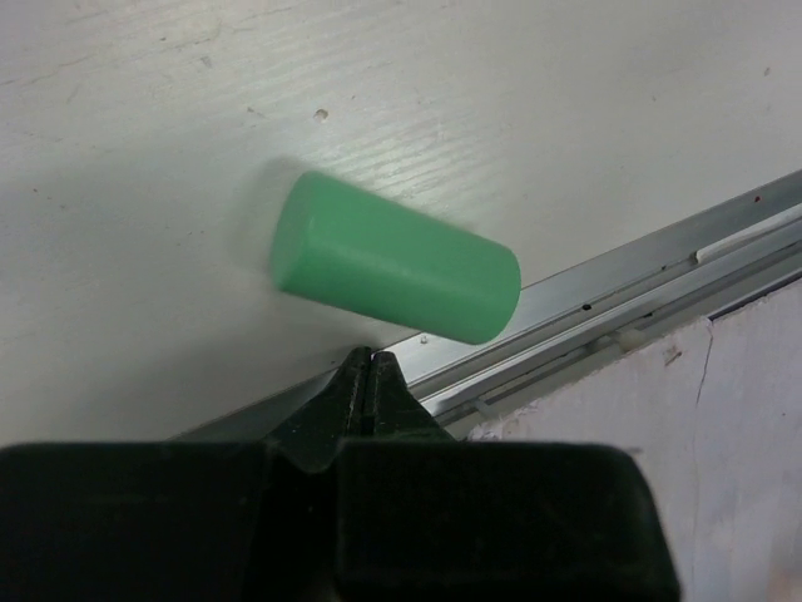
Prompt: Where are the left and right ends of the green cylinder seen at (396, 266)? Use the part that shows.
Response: (277, 225) and (515, 307)

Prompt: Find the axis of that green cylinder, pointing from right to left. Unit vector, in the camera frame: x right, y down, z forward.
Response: (-0.88, -0.28, -0.39)

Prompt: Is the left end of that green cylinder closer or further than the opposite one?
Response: closer

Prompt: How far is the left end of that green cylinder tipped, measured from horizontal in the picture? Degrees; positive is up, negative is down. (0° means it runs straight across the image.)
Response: 19

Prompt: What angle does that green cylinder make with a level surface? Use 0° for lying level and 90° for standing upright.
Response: 3°

